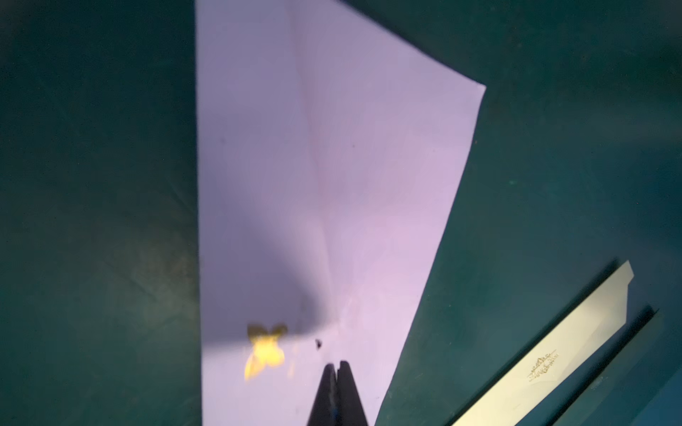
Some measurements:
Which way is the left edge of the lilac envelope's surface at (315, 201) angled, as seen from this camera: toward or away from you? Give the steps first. Normal (right, down, forward): x=0.31, y=0.34, z=-0.89
Result: Toward me.
